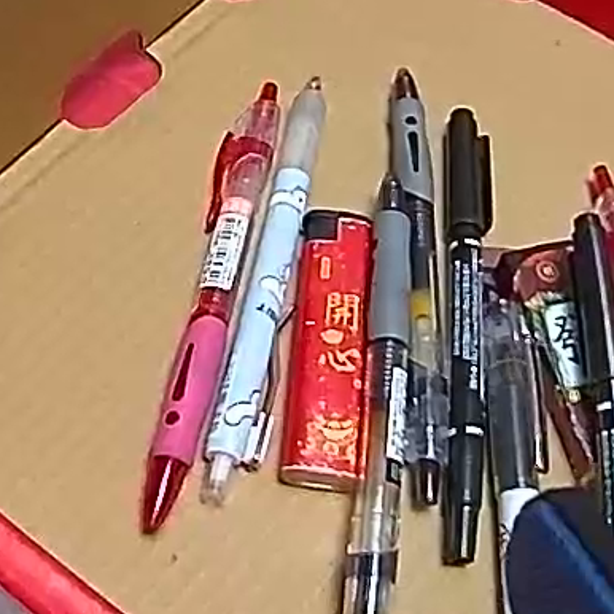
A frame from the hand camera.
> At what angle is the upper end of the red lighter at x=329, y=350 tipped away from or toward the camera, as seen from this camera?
30° away from the camera
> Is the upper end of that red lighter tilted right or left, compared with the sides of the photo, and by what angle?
4° right
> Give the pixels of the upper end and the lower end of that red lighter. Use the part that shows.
x=337, y=210 and x=317, y=489
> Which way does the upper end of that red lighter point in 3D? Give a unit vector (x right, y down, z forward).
[0.07, -0.85, 0.52]
